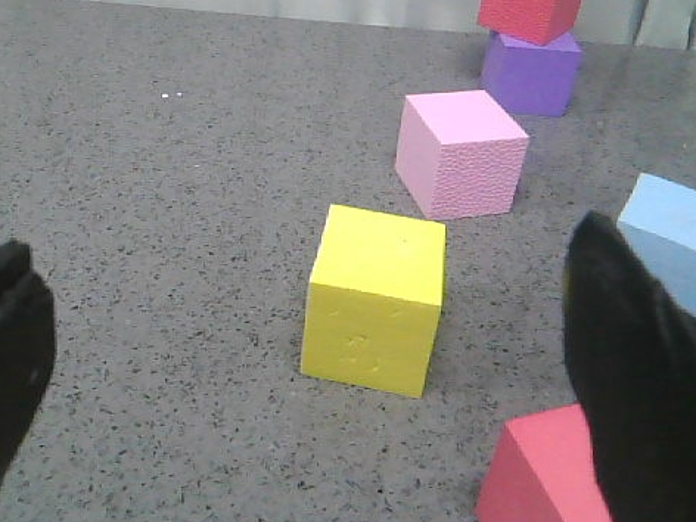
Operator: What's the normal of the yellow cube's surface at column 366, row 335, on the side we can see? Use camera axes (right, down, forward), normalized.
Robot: (-0.15, 0.65, -0.75)
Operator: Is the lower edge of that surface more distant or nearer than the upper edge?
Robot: More distant.
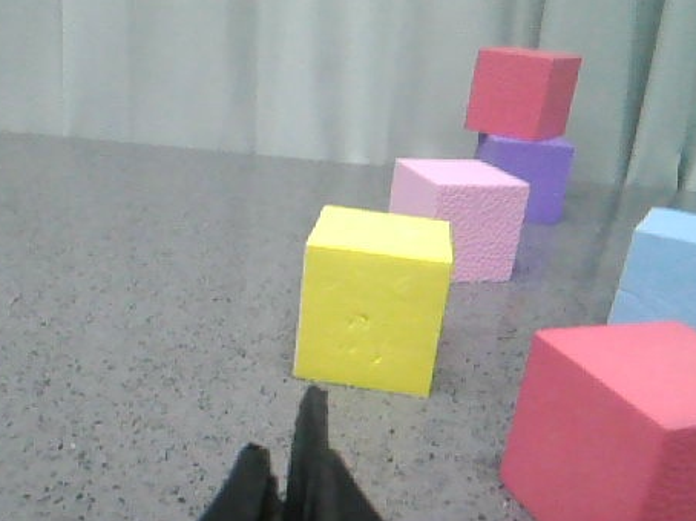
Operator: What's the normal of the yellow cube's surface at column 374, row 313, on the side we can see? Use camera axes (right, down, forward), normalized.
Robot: (-0.10, 0.32, -0.94)
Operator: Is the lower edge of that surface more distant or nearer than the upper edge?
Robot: More distant.
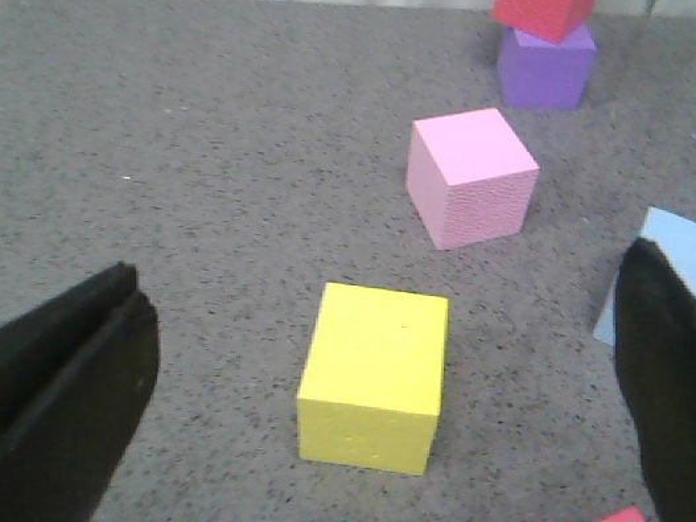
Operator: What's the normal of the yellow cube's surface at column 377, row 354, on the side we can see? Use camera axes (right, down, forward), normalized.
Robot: (0.01, -0.63, -0.78)
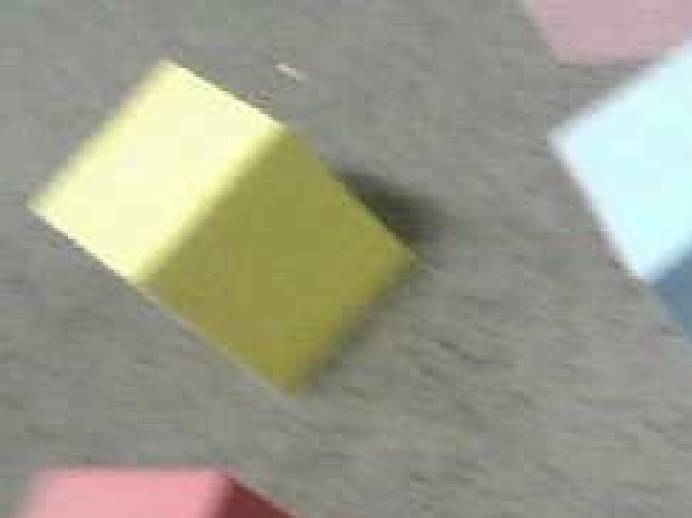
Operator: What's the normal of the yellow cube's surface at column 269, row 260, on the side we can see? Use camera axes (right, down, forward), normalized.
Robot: (0.50, 0.34, -0.79)
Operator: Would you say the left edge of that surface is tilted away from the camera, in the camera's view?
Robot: No.
